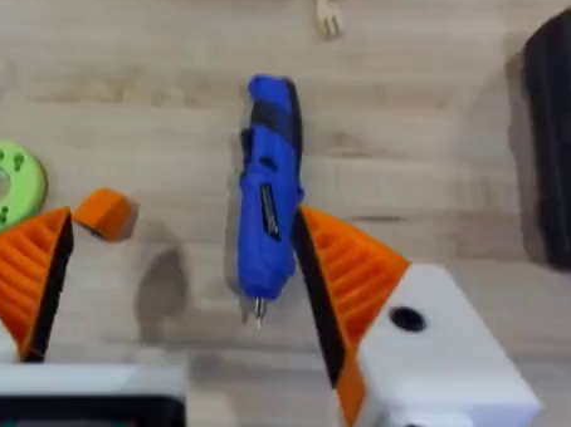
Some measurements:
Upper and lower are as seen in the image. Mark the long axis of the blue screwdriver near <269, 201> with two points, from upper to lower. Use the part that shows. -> <278, 76> and <260, 327>
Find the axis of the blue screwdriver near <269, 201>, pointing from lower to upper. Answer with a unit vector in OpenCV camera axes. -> [0.06, -0.96, 0.27]
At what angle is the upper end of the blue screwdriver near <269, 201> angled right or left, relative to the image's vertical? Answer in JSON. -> {"direction": "right", "degrees": 4}
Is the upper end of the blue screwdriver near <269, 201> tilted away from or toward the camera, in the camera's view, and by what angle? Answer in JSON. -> {"direction": "away", "degrees": 18}
